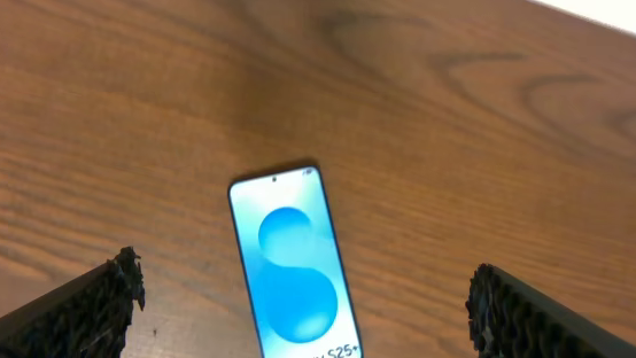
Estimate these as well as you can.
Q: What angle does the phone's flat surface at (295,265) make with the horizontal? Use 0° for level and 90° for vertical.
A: 1°
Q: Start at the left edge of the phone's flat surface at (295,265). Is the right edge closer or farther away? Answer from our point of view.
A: farther away
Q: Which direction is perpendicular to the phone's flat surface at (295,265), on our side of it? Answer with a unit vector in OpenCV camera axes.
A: [0.20, -0.09, -0.98]
